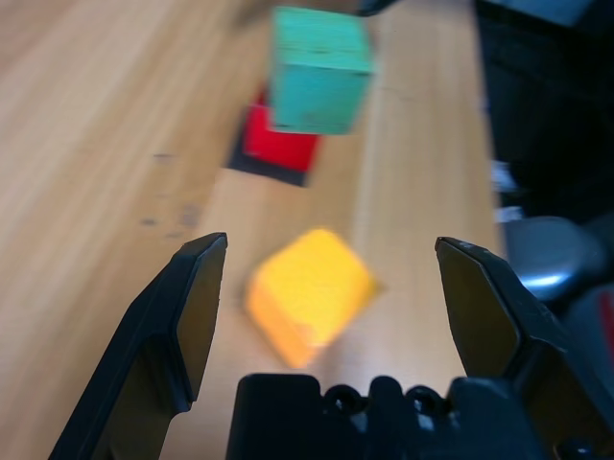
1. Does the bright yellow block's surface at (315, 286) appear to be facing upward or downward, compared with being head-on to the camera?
Up
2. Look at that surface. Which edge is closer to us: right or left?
Left
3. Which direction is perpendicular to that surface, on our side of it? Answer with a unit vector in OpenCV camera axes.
x=0.18, y=-0.52, z=-0.83
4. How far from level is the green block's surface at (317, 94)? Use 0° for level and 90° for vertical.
88 degrees
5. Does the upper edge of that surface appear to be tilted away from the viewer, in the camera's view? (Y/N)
N
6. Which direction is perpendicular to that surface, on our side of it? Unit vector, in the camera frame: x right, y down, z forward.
x=0.07, y=0.87, z=-0.49
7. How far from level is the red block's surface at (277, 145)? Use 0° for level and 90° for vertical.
87 degrees
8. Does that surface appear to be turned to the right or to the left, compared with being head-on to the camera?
Left
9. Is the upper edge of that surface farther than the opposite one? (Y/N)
N
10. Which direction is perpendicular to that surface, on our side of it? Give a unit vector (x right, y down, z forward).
x=-0.16, y=0.79, z=-0.59
